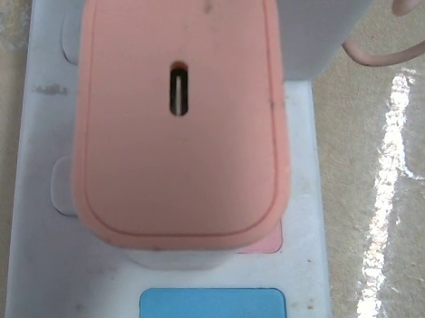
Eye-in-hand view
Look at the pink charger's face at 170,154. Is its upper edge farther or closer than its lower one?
Farther
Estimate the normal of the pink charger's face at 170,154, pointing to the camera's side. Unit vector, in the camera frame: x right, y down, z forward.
x=0.08, y=-0.36, z=-0.93
